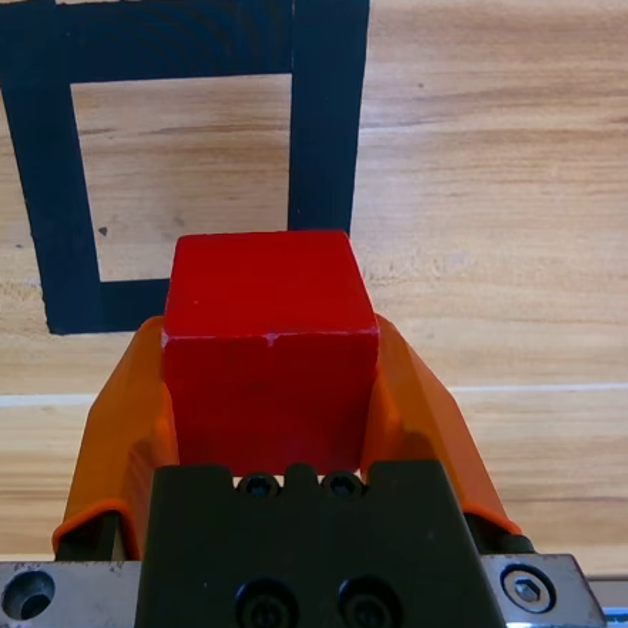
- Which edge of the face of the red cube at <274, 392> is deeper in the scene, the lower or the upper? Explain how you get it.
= Normal (right, down, forward): [0.12, 0.54, -0.83]
Result: The lower edge
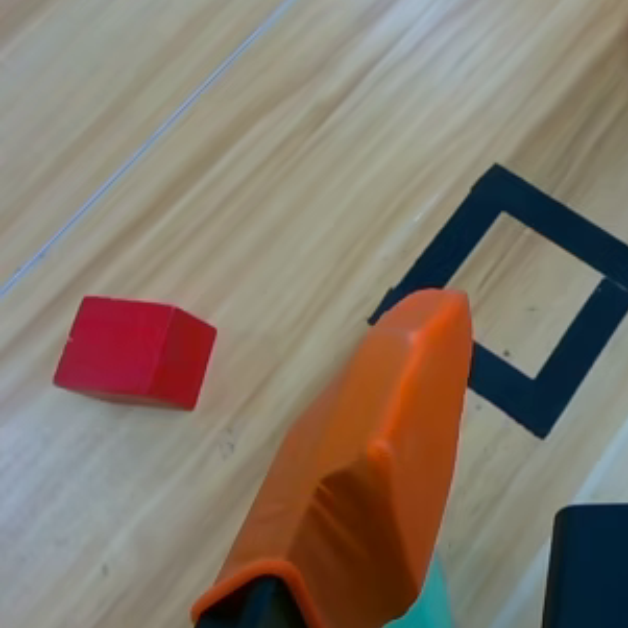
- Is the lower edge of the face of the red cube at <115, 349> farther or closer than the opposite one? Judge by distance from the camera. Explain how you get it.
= Normal (right, down, forward): [-0.32, -0.23, -0.92]
Result: Closer
